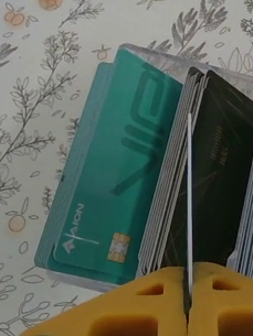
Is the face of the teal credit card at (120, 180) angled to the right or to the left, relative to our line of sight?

To the right

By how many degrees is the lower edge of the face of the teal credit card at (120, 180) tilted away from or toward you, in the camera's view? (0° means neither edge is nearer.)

2 deg toward me

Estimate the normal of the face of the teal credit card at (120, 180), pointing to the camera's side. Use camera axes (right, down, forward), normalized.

x=0.50, y=-0.05, z=-0.87

